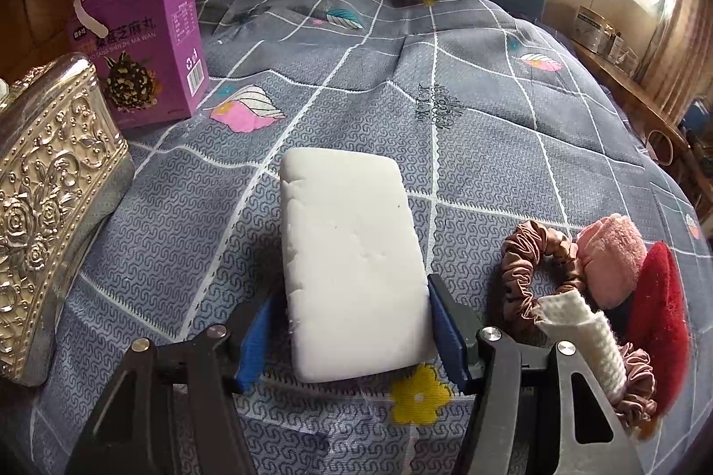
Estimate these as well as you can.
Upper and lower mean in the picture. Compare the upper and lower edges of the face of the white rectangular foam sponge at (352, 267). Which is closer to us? lower
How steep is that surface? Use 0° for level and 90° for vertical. 13°
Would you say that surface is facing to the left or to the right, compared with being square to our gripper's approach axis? right
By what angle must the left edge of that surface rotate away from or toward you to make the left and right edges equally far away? turn it away from me by 14°
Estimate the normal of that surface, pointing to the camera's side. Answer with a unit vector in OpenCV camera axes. x=0.25, y=-0.34, z=-0.91
